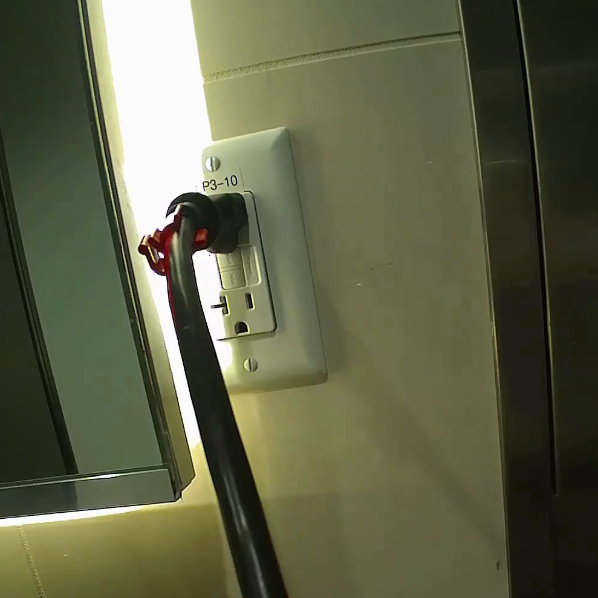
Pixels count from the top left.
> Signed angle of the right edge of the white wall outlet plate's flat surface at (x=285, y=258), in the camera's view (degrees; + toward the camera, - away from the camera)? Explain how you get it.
Normal (right, down, forward): [-0.07, 0.02, -1.00]
Result: 5
